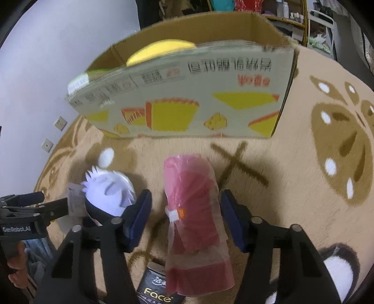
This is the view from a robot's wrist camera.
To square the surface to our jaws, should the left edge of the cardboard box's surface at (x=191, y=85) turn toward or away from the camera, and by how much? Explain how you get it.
Normal (right, down, forward): [-0.15, 0.91, -0.38]
Line between the fingertips: [1.00, 0.00, 0.00]
Result: turn it 8° toward the camera

